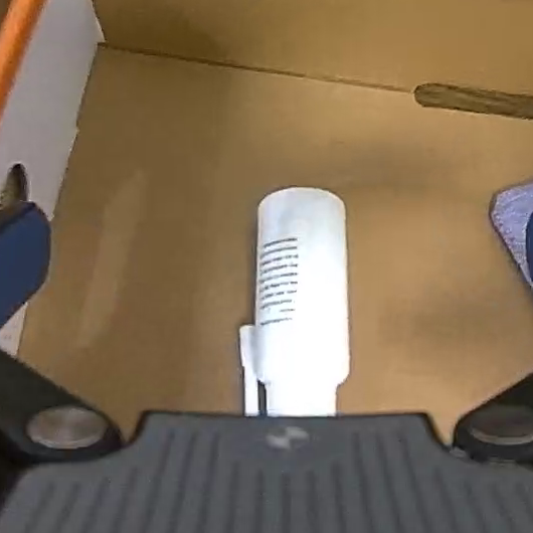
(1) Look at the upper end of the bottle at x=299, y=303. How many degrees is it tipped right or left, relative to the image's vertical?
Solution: 2° right
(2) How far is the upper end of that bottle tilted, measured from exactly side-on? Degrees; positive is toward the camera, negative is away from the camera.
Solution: -11
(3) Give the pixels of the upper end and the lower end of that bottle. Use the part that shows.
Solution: x=303, y=187 and x=295, y=418
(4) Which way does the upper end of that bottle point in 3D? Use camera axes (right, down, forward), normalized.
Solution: [0.05, -0.97, 0.24]
